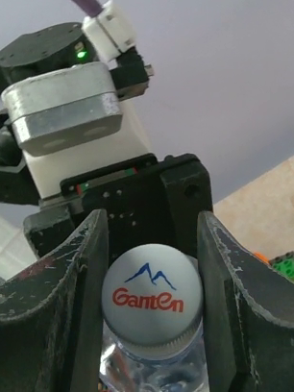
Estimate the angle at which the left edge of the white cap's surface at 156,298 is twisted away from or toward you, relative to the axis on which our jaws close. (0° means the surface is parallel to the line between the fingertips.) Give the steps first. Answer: Normal (right, down, forward): x=-0.12, y=-0.38, z=-0.92
Line between the fingertips: x=1.00, y=0.01, z=-0.04
Result: 5 deg away from me
